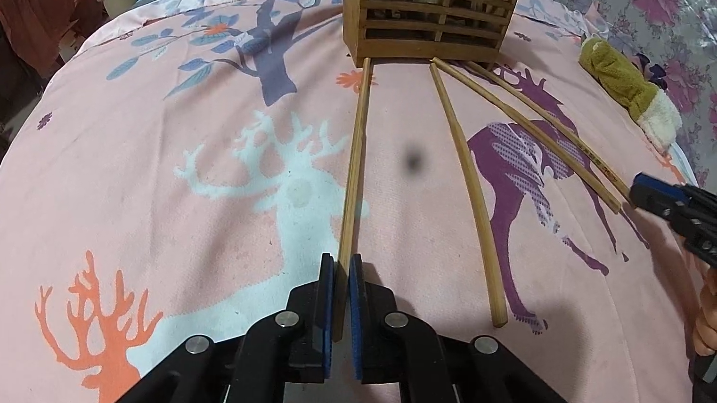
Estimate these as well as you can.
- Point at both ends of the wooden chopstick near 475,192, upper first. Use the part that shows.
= 430,63 and 500,326
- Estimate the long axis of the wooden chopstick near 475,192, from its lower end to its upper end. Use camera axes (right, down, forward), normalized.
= (-0.02, -0.86, 0.51)
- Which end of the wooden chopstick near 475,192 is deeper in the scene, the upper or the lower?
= upper
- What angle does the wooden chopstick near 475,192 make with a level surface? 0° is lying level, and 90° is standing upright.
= 0°
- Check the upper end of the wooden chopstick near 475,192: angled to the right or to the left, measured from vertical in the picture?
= left
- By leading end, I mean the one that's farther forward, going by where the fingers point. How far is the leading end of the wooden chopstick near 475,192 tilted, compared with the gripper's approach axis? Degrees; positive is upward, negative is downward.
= 42
